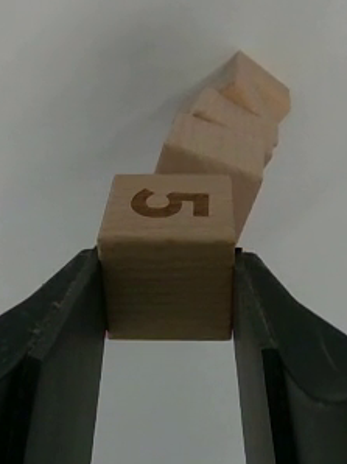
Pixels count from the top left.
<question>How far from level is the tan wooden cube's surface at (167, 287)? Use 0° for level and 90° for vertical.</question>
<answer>5 deg</answer>
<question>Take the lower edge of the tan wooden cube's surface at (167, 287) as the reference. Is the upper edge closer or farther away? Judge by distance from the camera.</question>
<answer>closer</answer>
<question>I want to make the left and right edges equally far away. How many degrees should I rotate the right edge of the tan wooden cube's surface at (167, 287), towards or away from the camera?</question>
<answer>turn it 5 deg away from the camera</answer>
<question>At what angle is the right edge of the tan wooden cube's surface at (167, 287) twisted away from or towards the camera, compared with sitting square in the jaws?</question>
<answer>2 deg towards</answer>
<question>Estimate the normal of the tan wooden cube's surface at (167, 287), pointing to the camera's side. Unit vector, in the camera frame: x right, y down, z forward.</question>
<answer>x=-0.06, y=0.49, z=-0.87</answer>
